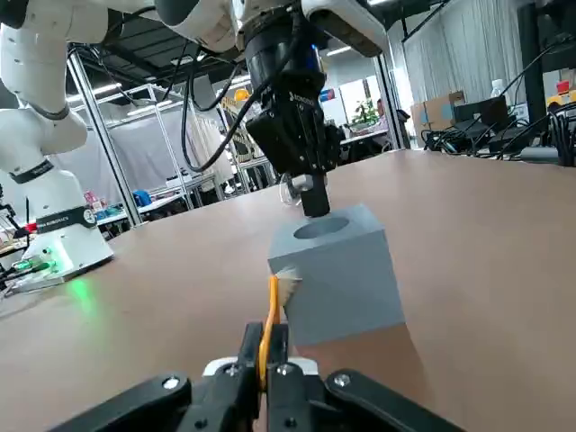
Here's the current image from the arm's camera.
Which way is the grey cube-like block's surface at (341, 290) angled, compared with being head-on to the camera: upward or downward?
downward
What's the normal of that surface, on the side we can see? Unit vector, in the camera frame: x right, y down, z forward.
x=0.00, y=0.26, z=-0.97
